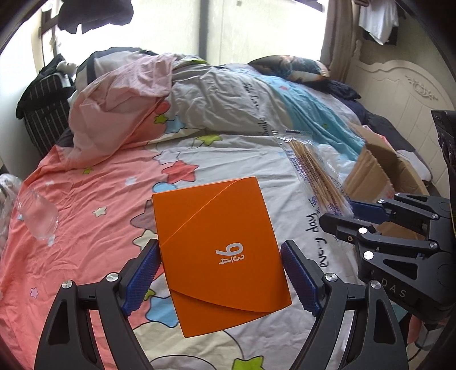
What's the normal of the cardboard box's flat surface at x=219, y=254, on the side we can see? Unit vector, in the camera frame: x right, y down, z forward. (0.18, -0.42, -0.89)
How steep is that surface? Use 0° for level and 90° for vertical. 18 deg.
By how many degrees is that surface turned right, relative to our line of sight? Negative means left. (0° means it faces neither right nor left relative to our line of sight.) 8
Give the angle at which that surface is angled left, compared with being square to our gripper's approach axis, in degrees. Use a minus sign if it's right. -10
